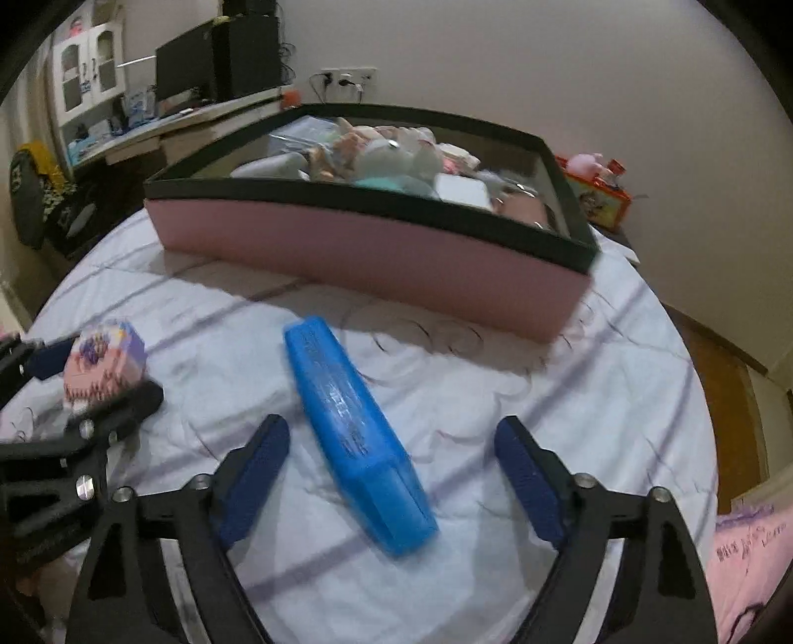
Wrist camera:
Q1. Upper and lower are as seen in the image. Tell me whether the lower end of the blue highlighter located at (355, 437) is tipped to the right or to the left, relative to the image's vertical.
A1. right

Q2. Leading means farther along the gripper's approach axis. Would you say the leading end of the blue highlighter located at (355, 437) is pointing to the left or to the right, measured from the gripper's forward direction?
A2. left

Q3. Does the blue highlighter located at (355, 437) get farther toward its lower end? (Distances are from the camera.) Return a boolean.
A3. false

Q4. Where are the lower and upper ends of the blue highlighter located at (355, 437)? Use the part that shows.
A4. (417, 548) and (300, 321)

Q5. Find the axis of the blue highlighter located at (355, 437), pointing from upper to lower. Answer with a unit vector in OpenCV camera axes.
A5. x=0.48, y=0.67, z=-0.56

